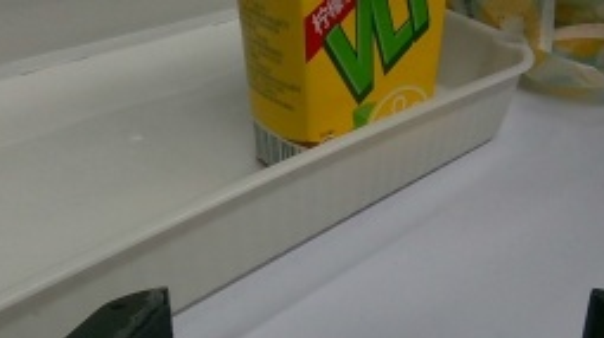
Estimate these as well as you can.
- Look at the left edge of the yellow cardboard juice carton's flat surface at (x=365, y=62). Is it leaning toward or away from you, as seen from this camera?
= toward me
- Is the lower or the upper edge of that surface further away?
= the lower edge
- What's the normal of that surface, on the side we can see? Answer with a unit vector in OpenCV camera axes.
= [0.56, 0.31, -0.77]
